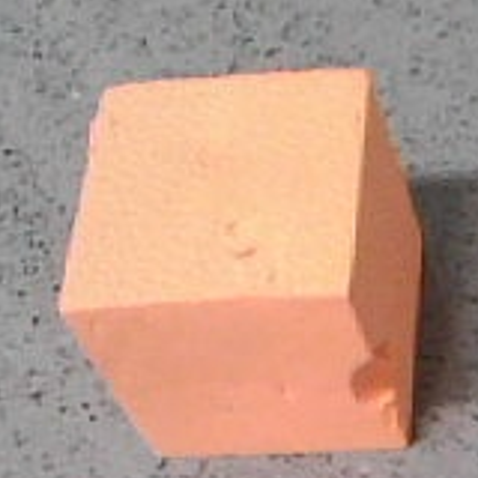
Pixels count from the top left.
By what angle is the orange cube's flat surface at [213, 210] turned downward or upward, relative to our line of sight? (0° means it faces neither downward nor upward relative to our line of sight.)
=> upward by 39 degrees
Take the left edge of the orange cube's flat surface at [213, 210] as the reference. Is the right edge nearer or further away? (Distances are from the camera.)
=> nearer
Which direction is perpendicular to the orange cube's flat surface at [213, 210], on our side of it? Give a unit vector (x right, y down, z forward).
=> x=-0.28, y=-0.59, z=-0.76
